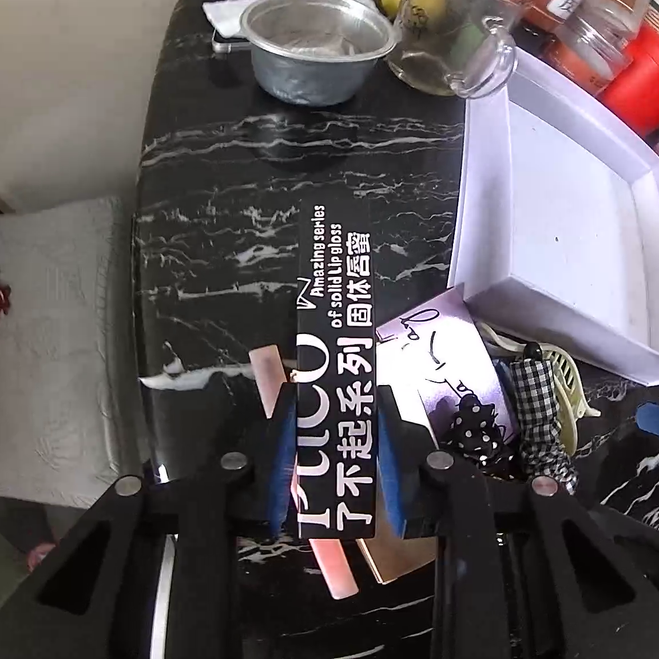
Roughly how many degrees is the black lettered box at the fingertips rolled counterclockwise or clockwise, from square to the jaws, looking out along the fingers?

0 degrees

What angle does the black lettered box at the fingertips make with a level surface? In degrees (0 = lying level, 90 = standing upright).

4 degrees

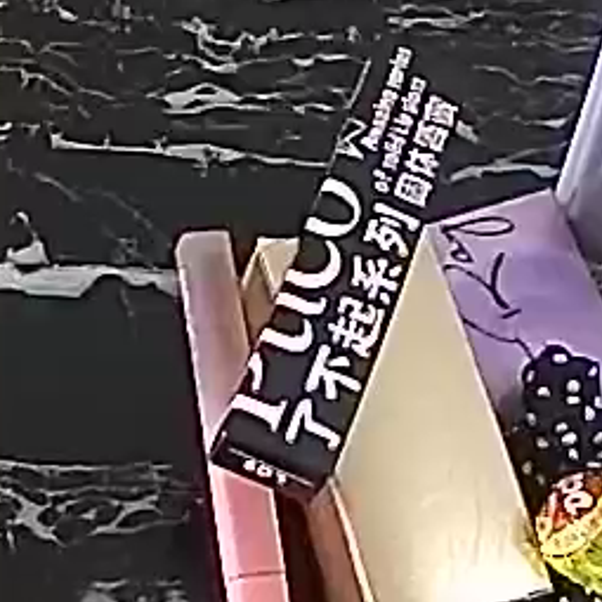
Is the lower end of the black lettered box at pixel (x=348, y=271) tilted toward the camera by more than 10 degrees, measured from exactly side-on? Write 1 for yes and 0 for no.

1

